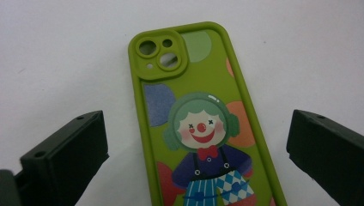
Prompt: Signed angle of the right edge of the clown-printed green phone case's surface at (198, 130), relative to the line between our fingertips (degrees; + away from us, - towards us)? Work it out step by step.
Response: Normal (right, down, forward): [0.03, -0.31, -0.95]
Line between the fingertips: [1.00, 0.01, 0.00]
Result: 2

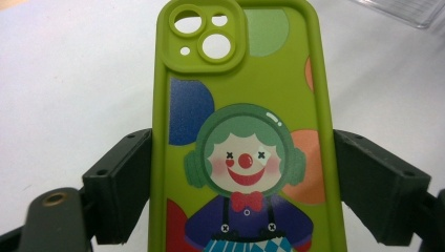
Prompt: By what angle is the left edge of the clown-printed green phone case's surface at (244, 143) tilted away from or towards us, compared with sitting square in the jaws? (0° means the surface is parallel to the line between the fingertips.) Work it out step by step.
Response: Normal (right, down, forward): [0.01, -0.17, -0.99]
Line between the fingertips: [1.00, 0.01, 0.00]
Result: 0°.

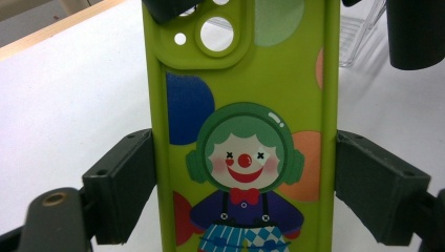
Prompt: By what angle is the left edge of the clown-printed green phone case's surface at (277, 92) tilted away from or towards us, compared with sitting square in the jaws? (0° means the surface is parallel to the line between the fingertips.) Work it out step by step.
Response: Normal (right, down, forward): [-0.04, 0.09, -0.99]
Line between the fingertips: [1.00, 0.01, 0.00]
Result: Away by 2°.

